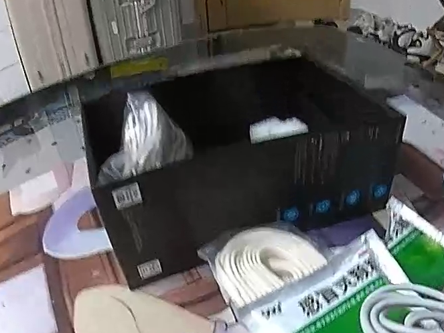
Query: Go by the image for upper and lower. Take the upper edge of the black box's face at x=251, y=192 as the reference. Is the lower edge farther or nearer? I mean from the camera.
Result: Farther.
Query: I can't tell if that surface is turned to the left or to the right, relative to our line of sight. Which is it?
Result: Right.
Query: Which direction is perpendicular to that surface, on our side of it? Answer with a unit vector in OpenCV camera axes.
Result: (0.33, 0.50, -0.80)
